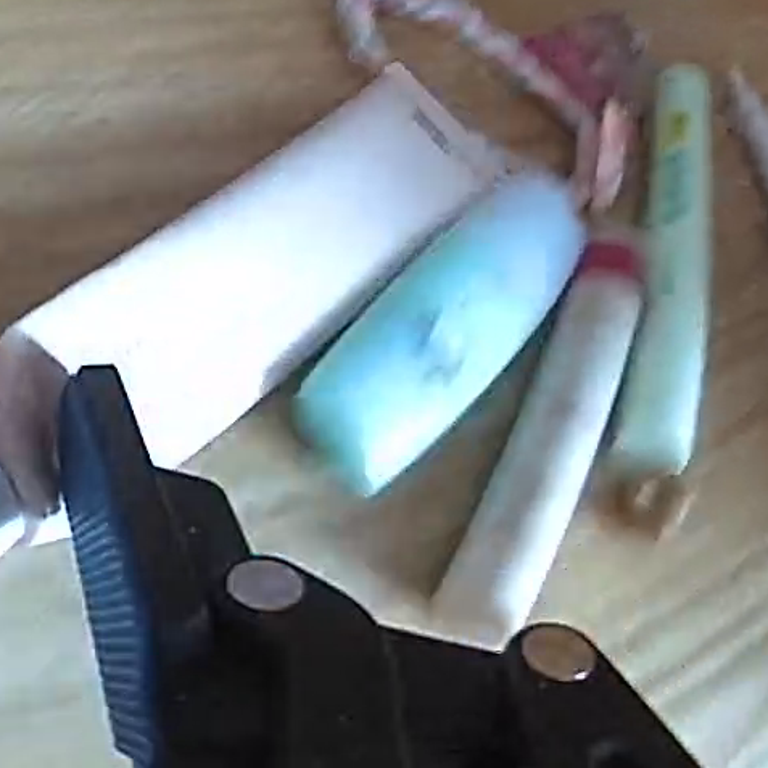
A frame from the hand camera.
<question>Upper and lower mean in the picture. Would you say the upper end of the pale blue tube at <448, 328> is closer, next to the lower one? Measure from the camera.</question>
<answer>No</answer>
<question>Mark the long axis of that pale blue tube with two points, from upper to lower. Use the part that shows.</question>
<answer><564, 185> and <322, 464></answer>
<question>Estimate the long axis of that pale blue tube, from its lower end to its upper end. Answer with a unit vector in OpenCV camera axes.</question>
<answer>x=0.57, y=-0.59, z=0.57</answer>
